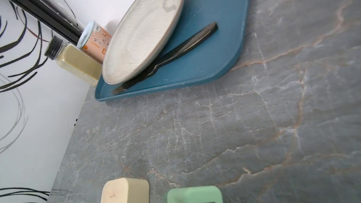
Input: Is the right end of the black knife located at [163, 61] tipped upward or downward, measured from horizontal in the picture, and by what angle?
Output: 33° upward
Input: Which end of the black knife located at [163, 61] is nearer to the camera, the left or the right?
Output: the right end
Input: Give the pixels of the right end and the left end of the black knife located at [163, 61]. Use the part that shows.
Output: [217, 26] and [113, 94]
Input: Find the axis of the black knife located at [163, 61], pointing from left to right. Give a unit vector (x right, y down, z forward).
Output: [0.82, -0.32, -0.48]
